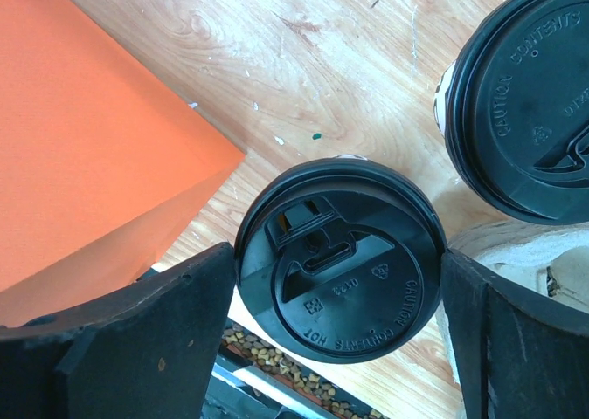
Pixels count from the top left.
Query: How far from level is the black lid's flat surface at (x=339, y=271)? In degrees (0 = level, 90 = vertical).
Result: 2 deg.
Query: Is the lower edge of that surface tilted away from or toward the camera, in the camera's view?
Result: Away.
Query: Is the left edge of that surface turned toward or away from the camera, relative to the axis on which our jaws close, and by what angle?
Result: 0 deg.
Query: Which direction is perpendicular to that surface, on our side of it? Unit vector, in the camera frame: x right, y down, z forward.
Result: (-0.15, 0.28, -0.95)
